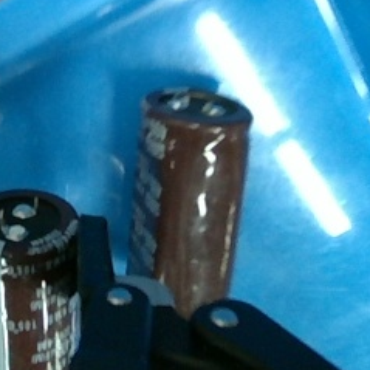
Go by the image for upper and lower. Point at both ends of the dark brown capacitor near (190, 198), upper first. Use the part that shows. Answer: (200, 90) and (179, 314)
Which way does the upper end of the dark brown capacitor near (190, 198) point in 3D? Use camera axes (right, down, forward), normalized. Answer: [0.10, -0.90, -0.42]
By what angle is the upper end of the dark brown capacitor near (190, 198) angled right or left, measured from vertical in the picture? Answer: Right by 5°
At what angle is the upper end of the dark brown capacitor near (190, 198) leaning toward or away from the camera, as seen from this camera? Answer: Toward by 27°
